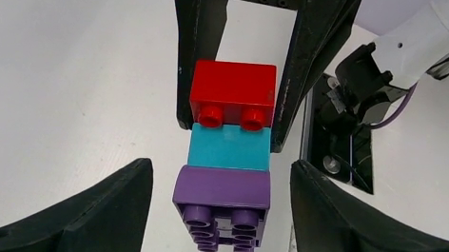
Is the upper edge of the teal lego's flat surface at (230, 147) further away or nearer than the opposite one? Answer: further away
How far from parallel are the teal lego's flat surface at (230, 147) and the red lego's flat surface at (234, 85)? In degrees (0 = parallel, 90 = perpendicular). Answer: 8°
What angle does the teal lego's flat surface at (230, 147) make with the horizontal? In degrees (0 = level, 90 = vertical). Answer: 28°
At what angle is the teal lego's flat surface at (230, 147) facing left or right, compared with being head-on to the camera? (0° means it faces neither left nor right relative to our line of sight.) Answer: 4° left
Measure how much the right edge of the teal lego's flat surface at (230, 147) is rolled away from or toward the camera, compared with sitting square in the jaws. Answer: 4° toward
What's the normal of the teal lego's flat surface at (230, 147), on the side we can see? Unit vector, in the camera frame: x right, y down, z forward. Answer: [-0.09, -0.36, -0.93]
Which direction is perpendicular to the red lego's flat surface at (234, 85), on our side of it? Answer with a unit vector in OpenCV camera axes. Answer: [-0.02, -0.48, -0.88]
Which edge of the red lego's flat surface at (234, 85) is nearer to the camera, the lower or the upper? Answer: lower
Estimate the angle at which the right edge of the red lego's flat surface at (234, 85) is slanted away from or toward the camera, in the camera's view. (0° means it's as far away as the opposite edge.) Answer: 0°
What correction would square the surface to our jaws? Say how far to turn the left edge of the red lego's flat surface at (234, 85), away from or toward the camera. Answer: 0°
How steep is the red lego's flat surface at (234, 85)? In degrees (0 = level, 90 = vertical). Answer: 23°
